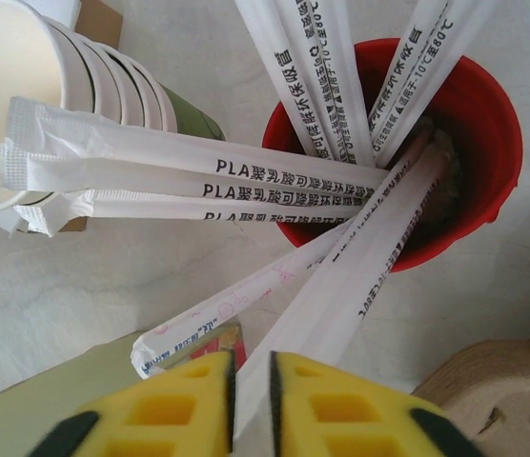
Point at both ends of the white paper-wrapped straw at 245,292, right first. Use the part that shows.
353,227 and 131,361
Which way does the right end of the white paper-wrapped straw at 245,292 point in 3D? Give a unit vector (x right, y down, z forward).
(0.72, -0.36, 0.59)
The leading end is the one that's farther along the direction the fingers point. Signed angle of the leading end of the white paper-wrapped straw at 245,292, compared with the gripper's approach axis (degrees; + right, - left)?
49
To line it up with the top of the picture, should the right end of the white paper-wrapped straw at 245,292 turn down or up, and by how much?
Turn it down by 31 degrees
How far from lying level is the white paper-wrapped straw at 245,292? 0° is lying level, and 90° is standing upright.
55 degrees
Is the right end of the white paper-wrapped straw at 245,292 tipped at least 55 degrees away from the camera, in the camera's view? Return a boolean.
False
